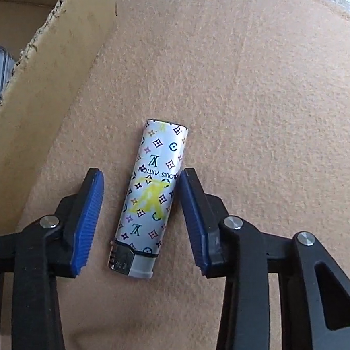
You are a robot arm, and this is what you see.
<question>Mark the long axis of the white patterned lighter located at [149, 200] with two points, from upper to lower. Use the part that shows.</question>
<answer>[168, 122] and [127, 276]</answer>
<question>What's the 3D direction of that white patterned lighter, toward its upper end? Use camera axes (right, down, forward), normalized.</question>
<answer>[0.23, -0.97, 0.09]</answer>
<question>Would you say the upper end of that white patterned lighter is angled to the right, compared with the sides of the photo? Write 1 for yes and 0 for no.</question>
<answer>1</answer>
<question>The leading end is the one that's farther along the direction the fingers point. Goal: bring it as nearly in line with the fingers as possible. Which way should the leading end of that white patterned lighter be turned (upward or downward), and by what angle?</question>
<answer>Turn it downward by 57°.</answer>
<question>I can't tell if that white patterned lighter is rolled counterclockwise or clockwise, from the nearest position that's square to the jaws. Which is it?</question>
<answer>Clockwise.</answer>
